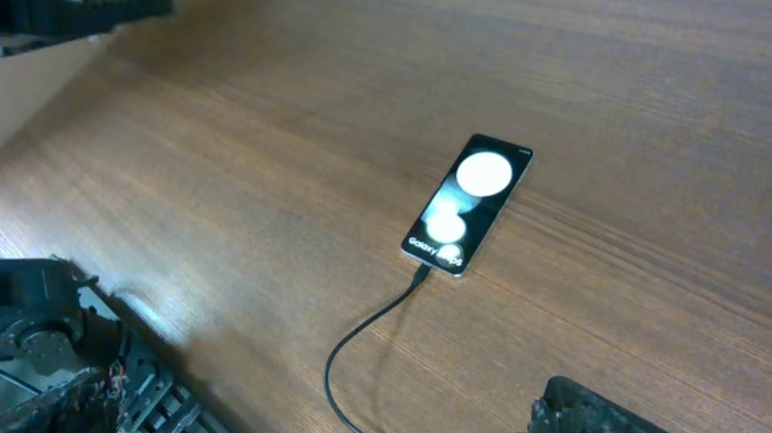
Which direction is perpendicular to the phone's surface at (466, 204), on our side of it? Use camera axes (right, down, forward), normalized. [-0.20, -0.51, -0.84]
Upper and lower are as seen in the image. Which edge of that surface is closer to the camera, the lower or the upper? lower
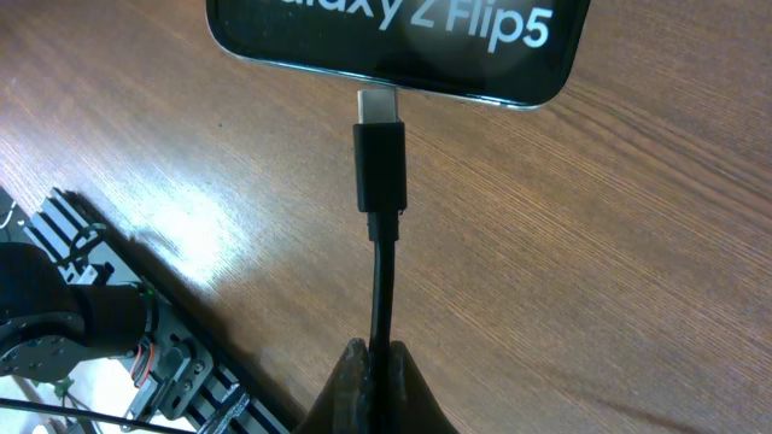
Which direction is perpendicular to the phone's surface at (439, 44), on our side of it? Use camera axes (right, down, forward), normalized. [-0.09, 0.29, -0.95]
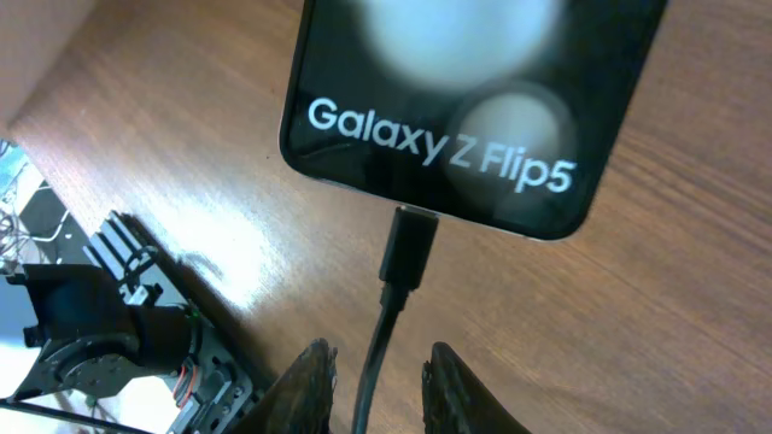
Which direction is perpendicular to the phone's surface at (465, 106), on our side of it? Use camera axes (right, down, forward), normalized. [-0.14, 0.18, -0.97]
